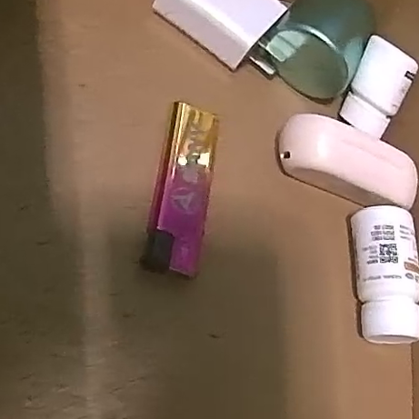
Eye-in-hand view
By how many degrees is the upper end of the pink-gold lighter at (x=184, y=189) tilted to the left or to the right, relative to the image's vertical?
Right by 8 degrees
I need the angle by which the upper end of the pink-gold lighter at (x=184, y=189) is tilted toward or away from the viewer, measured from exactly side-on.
Away by 30 degrees
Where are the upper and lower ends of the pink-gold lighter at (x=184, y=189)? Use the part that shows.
(x=195, y=104) and (x=169, y=274)
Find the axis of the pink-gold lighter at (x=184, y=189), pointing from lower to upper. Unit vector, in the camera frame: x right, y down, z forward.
(0.15, -0.87, 0.46)
